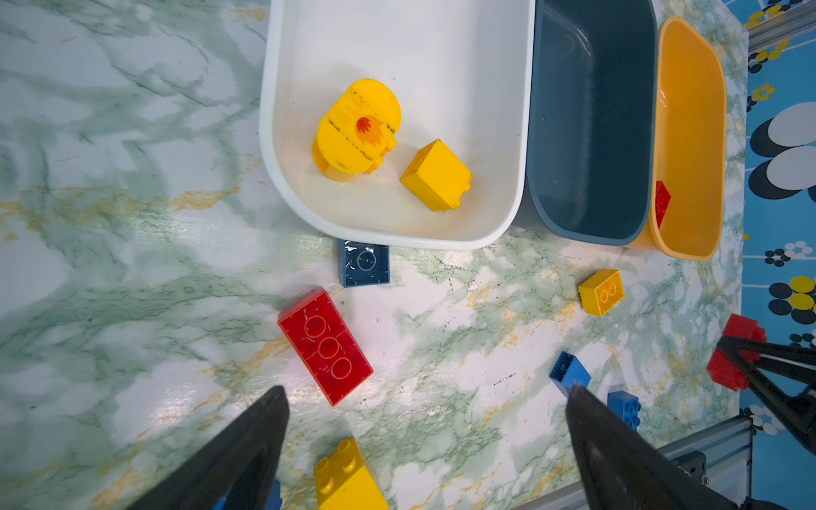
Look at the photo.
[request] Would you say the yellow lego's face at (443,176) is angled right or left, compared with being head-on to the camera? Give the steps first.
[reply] Normal (right, down, forward): (0.39, 0.06, -0.92)
Result: right
